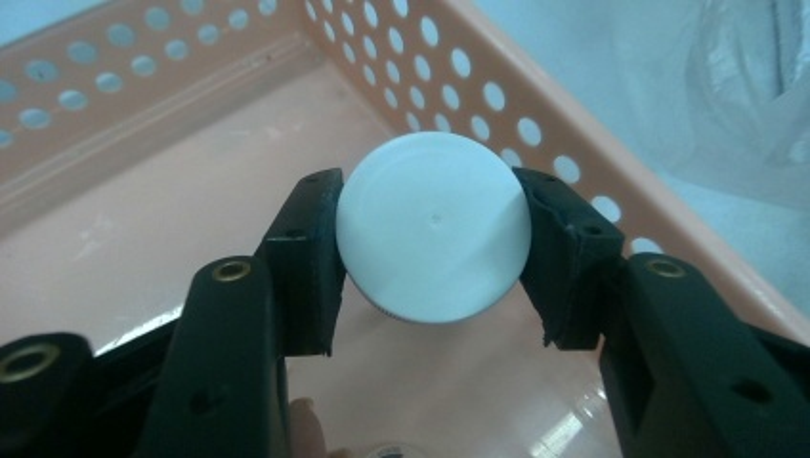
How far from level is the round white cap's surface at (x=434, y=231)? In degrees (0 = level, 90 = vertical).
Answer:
9 degrees
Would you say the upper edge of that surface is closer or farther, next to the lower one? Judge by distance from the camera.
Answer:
Farther
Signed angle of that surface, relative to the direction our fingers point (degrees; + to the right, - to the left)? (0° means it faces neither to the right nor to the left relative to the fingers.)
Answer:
2
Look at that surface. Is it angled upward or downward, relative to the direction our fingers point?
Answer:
Up
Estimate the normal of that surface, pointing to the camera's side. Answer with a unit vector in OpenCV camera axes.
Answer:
[0.04, -0.18, -0.98]
